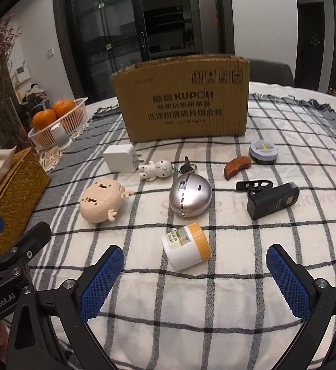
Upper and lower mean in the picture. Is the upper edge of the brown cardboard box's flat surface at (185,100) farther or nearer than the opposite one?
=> nearer
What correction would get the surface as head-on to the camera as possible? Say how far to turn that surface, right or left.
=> turn it right by 5 degrees
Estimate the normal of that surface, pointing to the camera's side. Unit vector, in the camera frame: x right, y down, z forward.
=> (-0.13, 0.76, -0.64)
